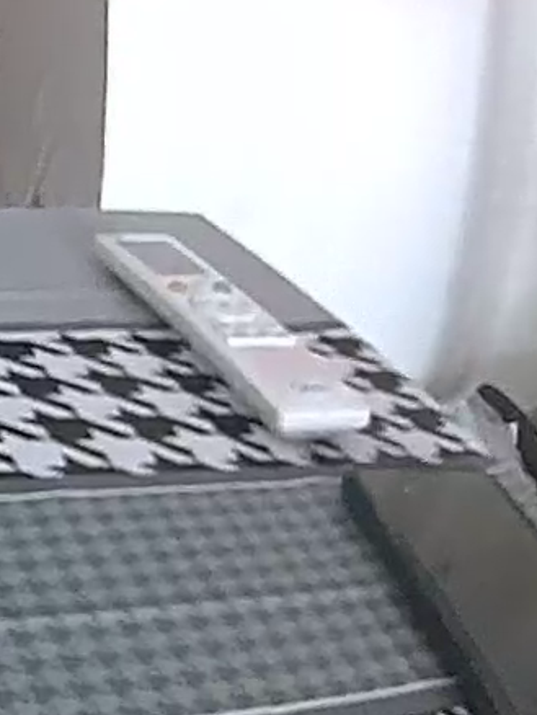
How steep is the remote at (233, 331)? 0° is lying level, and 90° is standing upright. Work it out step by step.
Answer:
Ends: right (355, 445); left (103, 225)
Axis, left to right (right, down, forward): (0.54, 0.44, -0.72)
Up: (0.23, -0.89, -0.39)
Result: 1 degree
